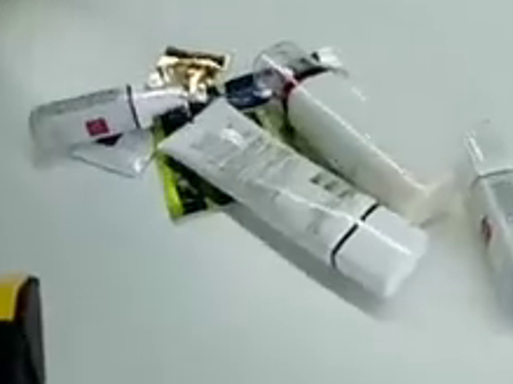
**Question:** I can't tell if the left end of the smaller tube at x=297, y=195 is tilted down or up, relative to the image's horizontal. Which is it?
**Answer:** up

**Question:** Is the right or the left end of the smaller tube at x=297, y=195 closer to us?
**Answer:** right

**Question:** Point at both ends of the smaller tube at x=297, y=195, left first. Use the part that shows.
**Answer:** x=186, y=111 and x=410, y=274

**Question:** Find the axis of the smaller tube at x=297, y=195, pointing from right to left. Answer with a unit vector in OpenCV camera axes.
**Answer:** (-0.62, -0.50, 0.60)

